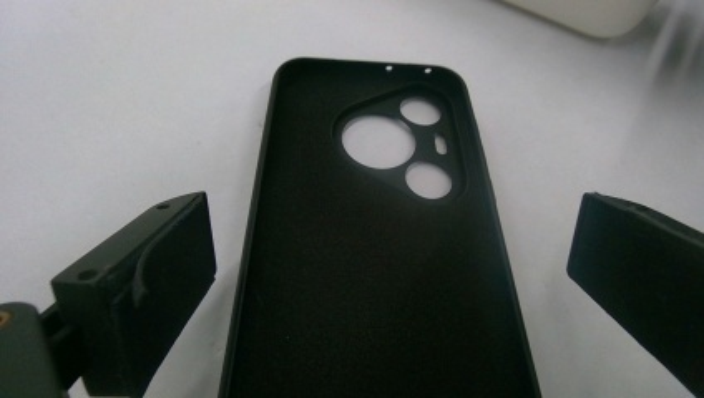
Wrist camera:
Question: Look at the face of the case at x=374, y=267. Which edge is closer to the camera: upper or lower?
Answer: The lower edge

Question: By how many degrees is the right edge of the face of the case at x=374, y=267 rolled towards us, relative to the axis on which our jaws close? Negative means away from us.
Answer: -5

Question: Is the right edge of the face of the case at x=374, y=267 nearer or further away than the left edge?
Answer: Further away

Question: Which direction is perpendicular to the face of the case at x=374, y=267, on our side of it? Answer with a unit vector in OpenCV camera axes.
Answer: (0.09, -0.54, -0.84)

